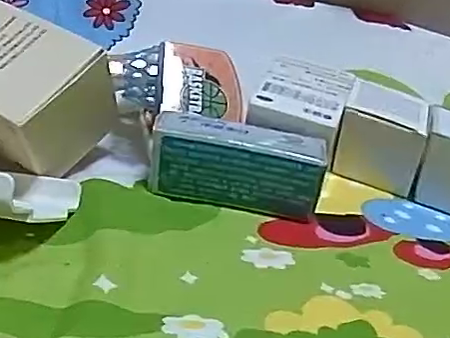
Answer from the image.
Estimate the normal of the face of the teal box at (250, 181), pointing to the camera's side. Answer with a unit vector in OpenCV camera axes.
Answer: [-0.11, 0.40, -0.91]
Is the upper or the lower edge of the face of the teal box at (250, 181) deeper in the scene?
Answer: the lower edge
